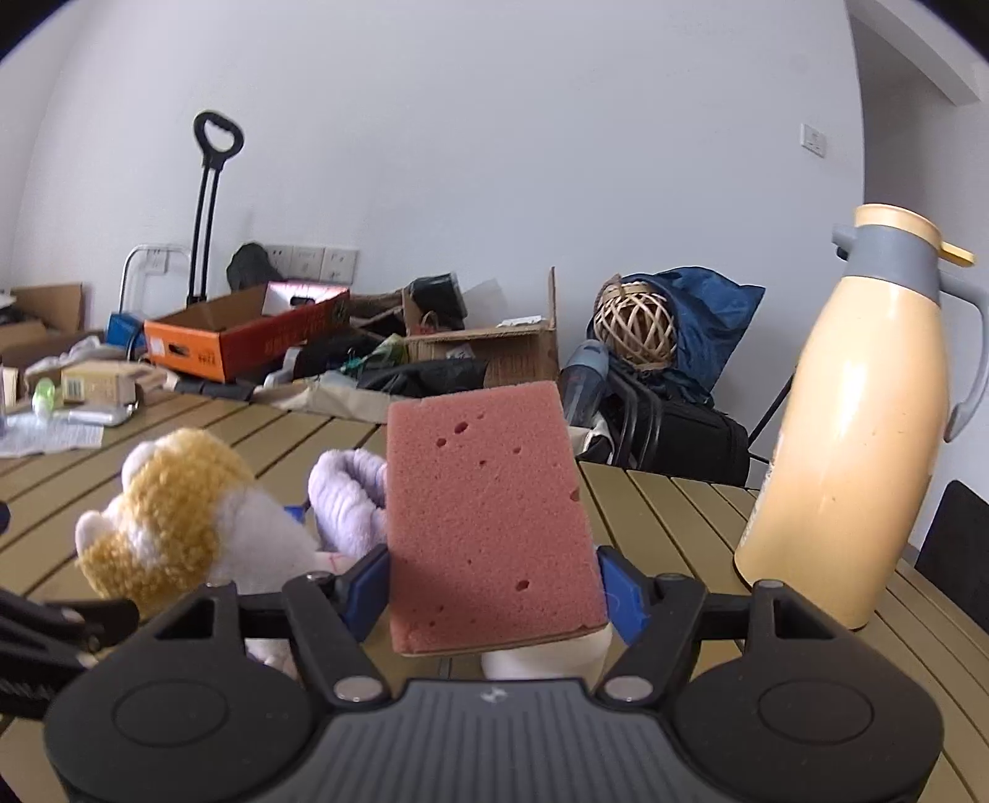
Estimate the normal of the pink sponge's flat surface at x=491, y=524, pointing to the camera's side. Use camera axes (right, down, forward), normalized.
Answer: (-0.09, -0.62, -0.78)
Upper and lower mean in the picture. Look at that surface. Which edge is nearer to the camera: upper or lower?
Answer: the lower edge
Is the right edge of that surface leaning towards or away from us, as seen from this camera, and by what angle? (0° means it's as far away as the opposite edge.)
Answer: towards us by 6 degrees
